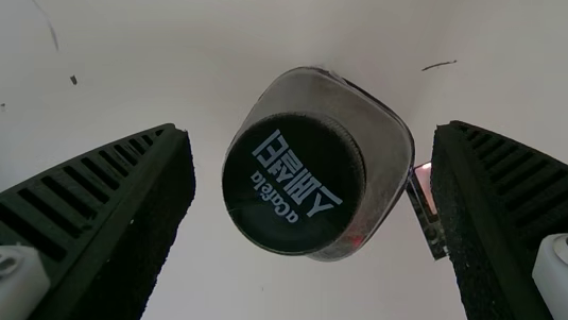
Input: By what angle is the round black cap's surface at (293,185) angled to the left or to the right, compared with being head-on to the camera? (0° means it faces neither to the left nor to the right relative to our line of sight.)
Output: 11° to the left
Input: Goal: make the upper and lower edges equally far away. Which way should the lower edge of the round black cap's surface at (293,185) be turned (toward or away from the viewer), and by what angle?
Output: turn it 11° toward the viewer
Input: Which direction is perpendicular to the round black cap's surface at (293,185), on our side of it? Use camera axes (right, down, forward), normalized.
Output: (-0.22, 0.13, -0.97)
